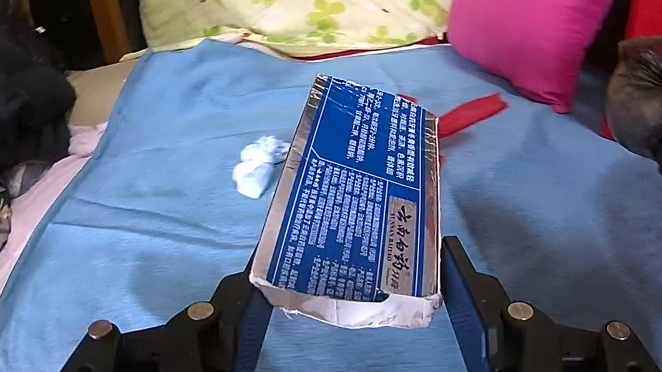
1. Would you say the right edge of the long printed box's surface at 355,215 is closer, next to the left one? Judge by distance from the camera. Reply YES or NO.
NO
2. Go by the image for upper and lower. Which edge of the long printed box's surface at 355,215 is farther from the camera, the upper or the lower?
upper
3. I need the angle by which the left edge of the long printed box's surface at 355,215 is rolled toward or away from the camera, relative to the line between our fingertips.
16 deg toward
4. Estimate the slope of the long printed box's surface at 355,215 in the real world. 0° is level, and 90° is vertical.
28 deg
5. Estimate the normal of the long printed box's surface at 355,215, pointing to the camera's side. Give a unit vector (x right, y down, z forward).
[0.25, -0.55, -0.80]
